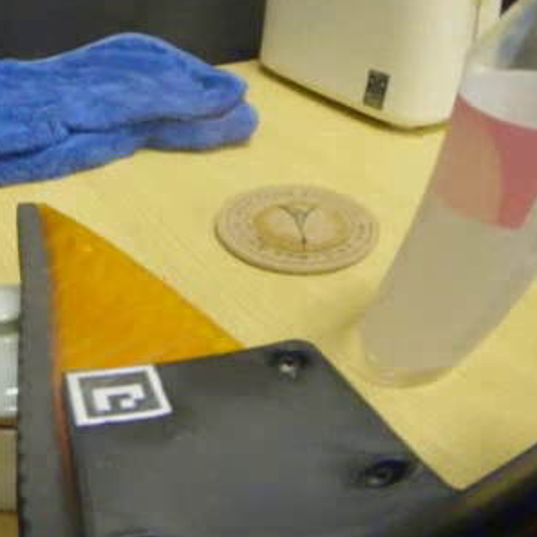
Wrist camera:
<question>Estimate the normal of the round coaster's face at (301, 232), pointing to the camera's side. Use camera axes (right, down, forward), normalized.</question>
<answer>(0.17, -0.75, -0.64)</answer>
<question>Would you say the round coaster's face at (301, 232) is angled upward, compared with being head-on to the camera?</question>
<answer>Yes.</answer>
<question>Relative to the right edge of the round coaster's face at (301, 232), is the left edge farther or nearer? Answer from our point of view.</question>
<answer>Nearer.</answer>
